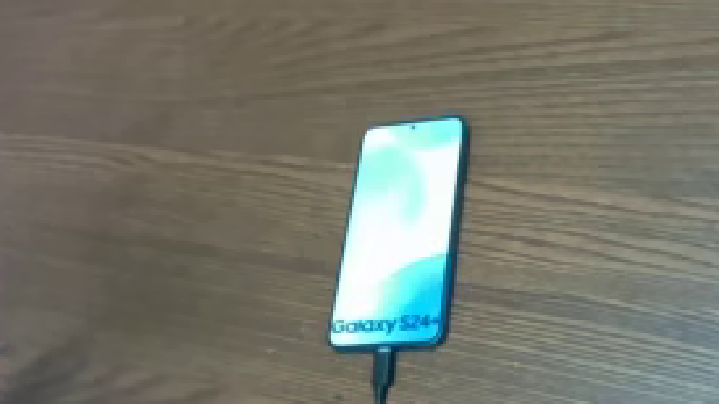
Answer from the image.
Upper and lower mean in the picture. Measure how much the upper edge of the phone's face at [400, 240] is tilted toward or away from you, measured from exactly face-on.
28° away.

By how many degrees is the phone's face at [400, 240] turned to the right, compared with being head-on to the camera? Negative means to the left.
-29

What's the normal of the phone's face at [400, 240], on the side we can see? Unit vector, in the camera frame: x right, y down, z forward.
(-0.48, -0.46, -0.75)

